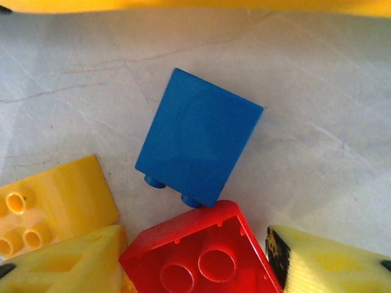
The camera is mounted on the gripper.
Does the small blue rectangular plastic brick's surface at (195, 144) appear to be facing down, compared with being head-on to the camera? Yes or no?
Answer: Yes.
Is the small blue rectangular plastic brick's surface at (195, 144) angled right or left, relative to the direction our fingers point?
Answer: Left.
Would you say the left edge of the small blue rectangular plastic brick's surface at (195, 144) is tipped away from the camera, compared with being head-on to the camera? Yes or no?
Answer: Yes.
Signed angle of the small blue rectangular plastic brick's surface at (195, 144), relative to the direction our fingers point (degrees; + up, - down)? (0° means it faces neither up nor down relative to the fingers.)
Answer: 16
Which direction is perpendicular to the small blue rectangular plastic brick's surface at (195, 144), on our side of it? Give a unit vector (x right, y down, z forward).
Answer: [-0.20, 0.17, -0.96]
